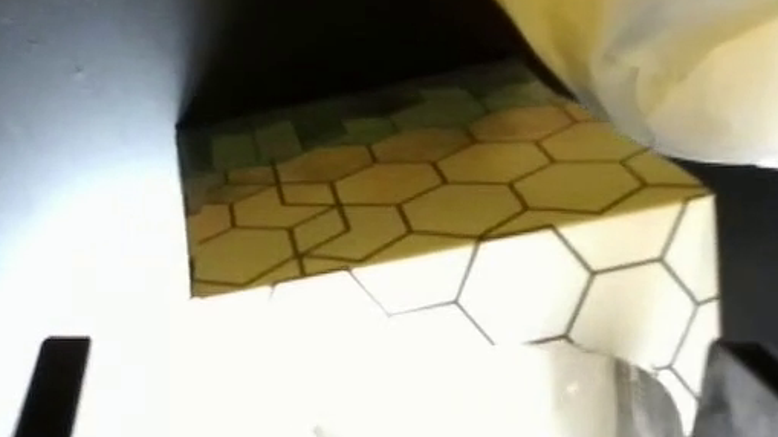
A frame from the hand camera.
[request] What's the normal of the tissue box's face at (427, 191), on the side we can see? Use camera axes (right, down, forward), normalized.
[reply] [-0.13, -0.91, -0.40]
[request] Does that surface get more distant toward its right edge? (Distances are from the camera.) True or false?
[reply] False.
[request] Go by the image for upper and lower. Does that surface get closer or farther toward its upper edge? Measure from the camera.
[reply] Farther.
